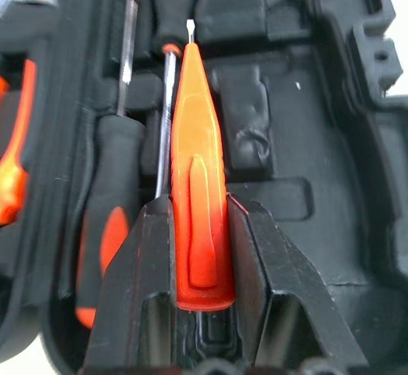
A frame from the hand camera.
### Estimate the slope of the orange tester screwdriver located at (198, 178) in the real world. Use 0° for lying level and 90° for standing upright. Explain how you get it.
Ends: upper (190, 42); lower (206, 311)
Axis, lower to upper (right, down, forward): [-0.06, -0.87, 0.48]
Up: [-0.10, -0.36, -0.93]
Result: 7°

